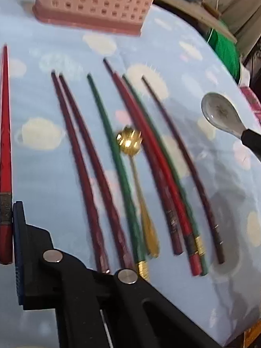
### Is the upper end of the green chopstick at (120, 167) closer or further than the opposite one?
further

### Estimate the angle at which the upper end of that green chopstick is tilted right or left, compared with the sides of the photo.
left by 15°

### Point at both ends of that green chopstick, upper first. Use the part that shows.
(88, 74) and (140, 263)

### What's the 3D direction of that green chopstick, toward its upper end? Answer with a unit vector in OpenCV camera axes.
[-0.28, -0.89, 0.36]

